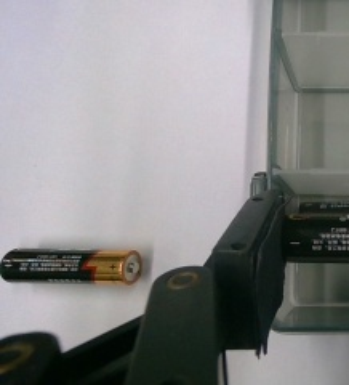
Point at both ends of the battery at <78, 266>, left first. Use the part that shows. <0, 265> and <141, 268>
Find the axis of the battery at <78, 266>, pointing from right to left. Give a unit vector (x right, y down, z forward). [-0.91, -0.03, 0.41]
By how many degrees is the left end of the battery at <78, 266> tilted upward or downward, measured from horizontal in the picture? 1° upward
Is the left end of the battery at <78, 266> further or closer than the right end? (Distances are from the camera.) further
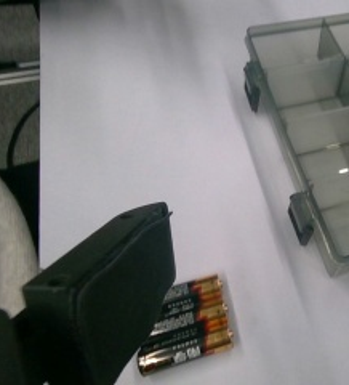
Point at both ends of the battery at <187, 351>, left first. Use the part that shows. <138, 365> and <232, 337>
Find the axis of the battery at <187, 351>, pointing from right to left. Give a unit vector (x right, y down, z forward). [-0.97, 0.22, 0.15]
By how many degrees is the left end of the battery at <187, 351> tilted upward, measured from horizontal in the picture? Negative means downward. -16
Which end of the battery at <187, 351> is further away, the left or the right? the left end
